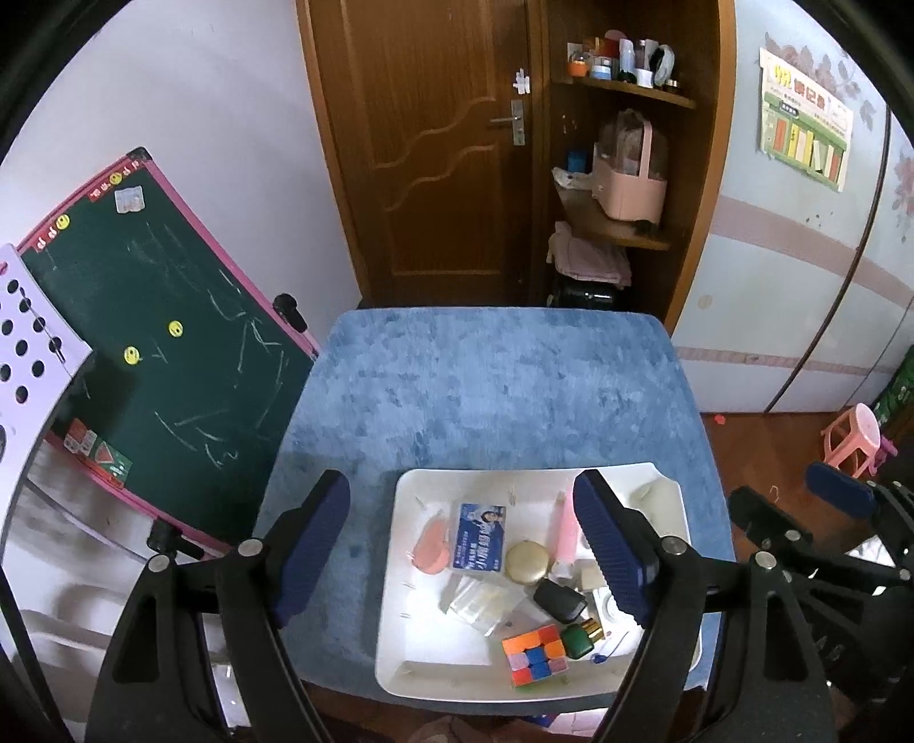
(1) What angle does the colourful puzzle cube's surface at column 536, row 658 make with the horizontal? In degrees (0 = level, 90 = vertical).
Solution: 1 degree
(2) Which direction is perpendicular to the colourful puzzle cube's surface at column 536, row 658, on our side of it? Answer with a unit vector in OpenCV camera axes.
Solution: (-0.08, -0.68, -0.73)
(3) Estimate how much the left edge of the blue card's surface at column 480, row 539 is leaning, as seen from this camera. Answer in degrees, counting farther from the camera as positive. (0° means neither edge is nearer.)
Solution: 2
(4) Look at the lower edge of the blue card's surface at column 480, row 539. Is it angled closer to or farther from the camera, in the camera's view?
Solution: closer to the camera
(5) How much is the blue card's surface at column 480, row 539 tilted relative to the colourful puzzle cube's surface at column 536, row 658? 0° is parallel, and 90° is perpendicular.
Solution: 1 degree
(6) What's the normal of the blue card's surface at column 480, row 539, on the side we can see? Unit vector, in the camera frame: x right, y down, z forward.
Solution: (-0.09, -0.67, -0.74)
